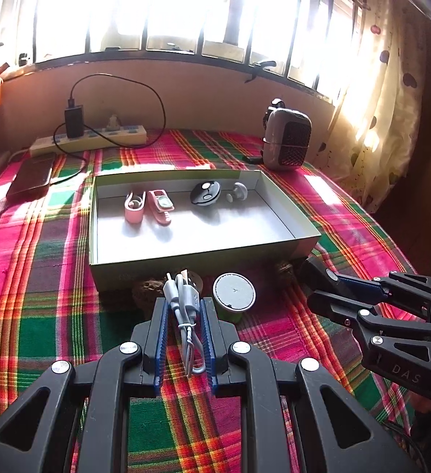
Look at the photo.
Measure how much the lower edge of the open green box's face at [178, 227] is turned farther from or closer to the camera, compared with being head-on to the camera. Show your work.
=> Normal (right, down, forward): x=0.22, y=-0.72, z=-0.66
Result: closer to the camera by 48 degrees
